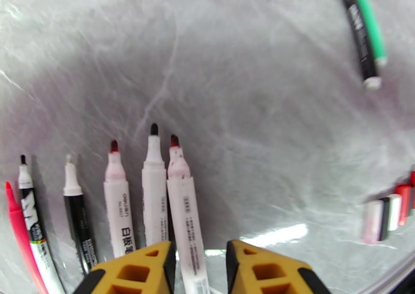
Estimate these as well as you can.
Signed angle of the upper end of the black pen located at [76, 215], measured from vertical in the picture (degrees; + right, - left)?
-11
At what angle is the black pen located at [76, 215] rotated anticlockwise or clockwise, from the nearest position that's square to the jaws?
anticlockwise by 8 degrees
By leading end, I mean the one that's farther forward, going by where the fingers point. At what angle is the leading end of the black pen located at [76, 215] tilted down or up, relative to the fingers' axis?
up by 57 degrees
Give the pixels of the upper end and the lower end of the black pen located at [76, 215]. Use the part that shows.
[69, 154] and [91, 274]
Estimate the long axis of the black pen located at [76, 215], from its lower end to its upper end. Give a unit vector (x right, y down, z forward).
(-0.12, -0.99, 0.07)
